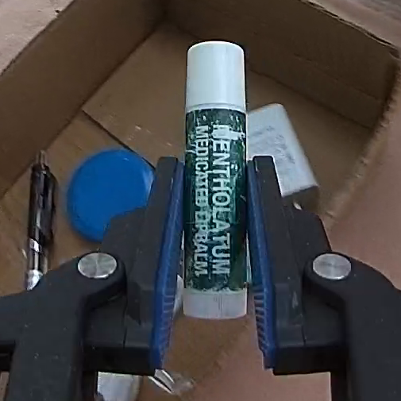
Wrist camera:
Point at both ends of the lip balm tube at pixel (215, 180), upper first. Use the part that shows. (216, 40) and (214, 319)
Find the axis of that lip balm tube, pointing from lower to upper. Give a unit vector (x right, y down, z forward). [0.02, -0.99, 0.12]
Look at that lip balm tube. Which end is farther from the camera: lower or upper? upper
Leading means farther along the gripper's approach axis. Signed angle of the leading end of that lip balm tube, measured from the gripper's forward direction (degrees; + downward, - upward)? -50
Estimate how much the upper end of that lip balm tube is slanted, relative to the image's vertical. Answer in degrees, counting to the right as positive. 0
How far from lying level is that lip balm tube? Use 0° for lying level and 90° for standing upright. 13°
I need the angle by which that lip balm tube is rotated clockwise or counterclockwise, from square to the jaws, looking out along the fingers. CW by 1°
